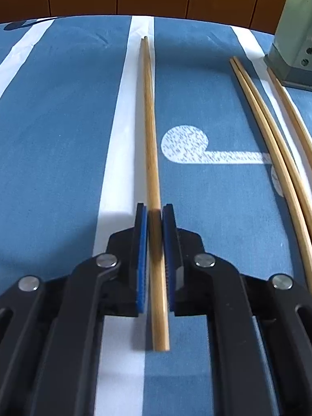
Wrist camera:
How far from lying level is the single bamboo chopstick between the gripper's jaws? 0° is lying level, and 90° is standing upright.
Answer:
1 degree.
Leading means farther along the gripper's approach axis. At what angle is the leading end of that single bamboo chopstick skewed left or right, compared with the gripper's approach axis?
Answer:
Left by 3 degrees.
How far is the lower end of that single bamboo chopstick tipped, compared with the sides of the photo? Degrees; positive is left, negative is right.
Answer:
-3
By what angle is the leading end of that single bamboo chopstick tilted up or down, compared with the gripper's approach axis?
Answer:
Up by 35 degrees.
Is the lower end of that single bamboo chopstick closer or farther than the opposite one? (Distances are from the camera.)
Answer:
Closer.
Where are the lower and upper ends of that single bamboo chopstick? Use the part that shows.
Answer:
(161, 351) and (145, 36)
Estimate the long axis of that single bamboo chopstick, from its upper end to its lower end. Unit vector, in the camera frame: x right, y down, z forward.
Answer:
[0.05, 0.89, -0.44]
